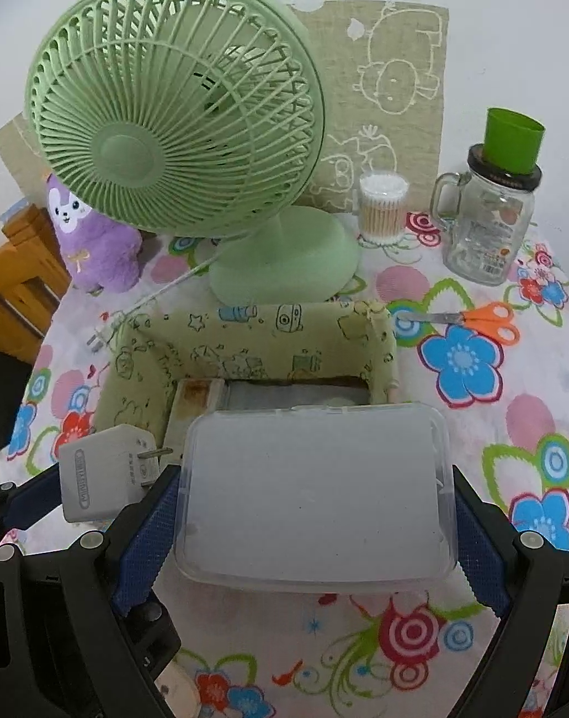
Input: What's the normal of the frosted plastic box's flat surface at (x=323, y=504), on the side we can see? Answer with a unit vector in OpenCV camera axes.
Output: (-0.19, -0.52, -0.83)
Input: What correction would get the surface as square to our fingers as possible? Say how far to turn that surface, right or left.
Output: Turn it 10 degrees right.
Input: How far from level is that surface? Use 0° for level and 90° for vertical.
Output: 1 degree.
